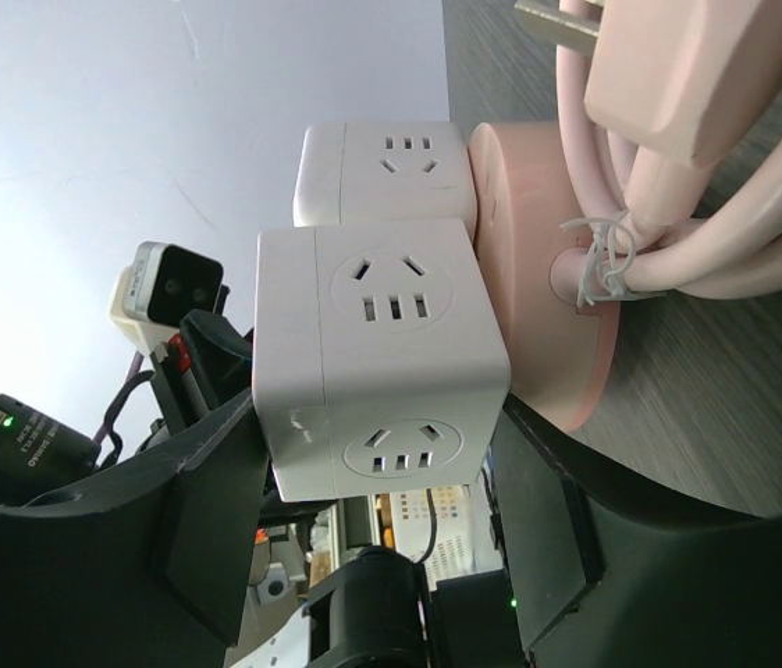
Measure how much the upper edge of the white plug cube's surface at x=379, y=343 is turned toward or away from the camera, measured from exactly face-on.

away by 36°

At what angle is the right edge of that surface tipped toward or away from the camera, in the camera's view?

0°

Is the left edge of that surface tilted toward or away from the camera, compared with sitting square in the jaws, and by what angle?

toward by 1°

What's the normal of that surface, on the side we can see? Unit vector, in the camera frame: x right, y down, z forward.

x=0.02, y=-0.60, z=-0.80

